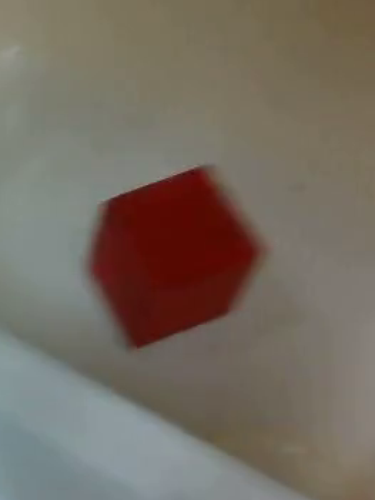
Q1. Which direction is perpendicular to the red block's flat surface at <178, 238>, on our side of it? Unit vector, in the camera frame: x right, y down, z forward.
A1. x=0.19, y=-0.46, z=-0.87

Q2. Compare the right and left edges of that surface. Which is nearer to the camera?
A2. Left.

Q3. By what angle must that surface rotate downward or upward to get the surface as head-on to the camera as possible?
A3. Turn it 29 degrees down.

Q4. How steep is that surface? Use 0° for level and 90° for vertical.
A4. 9 degrees.

